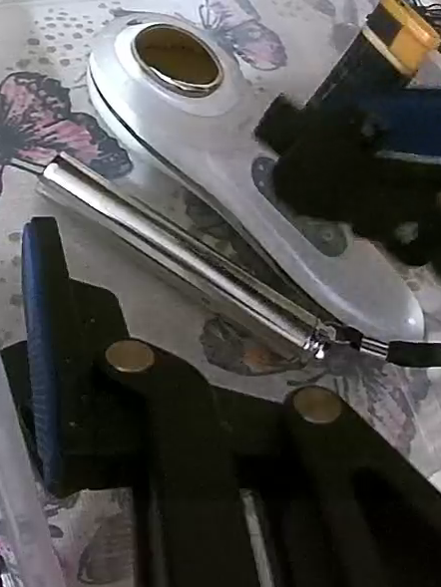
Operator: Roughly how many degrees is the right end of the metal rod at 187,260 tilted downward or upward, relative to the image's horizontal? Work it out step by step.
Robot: Ends: right 327,350; left 45,167
Result: down by 33°
